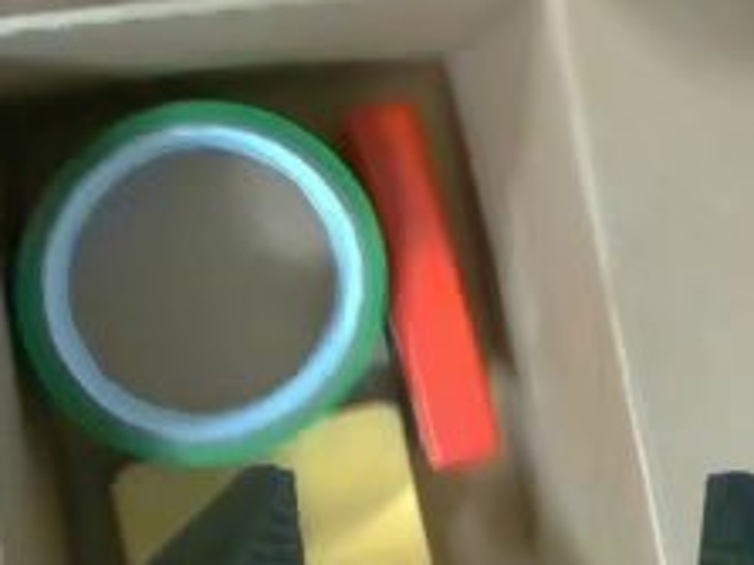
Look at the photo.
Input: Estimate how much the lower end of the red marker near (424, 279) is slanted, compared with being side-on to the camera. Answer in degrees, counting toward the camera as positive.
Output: 3
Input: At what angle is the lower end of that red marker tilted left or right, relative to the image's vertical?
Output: 12° right
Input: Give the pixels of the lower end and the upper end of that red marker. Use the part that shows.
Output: (463, 465) and (386, 101)
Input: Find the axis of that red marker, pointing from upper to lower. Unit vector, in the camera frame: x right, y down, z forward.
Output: (0.21, 0.98, -0.06)
